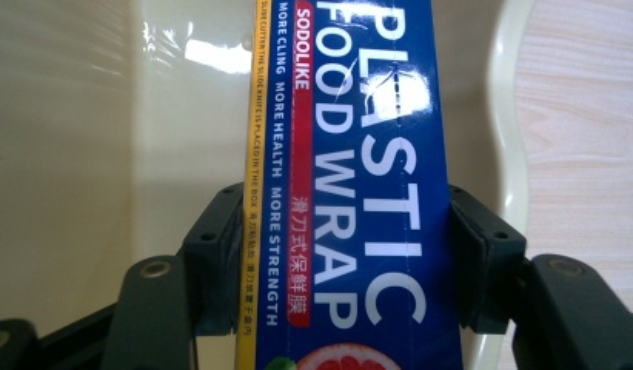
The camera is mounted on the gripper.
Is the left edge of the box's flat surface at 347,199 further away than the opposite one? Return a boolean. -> False
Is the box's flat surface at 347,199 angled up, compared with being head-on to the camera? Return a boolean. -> True
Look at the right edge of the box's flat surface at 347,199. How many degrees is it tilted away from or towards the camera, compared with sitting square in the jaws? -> 3° away
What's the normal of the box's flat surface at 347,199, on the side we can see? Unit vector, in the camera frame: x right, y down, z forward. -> (0.08, -0.23, -0.97)
